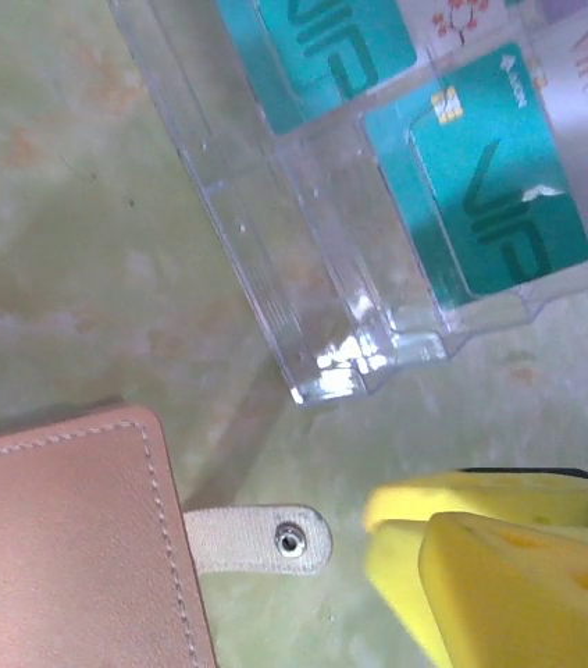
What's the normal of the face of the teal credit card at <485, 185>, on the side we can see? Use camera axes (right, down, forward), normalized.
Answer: [0.00, 0.29, -0.96]
